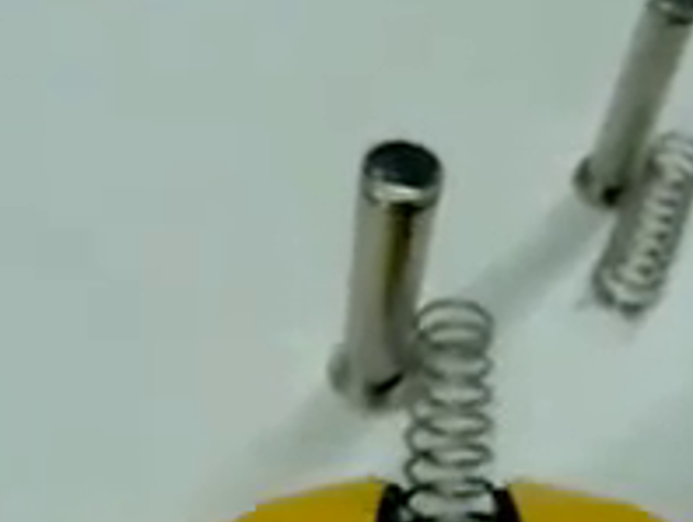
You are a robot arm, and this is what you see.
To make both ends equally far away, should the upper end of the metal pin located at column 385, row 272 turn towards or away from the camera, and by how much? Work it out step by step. Ends: upper column 405, row 140; lower column 365, row 404
Axis, lower to upper (right, down, forward): [0.05, -0.60, -0.80]
Result: turn it away from the camera by 56 degrees
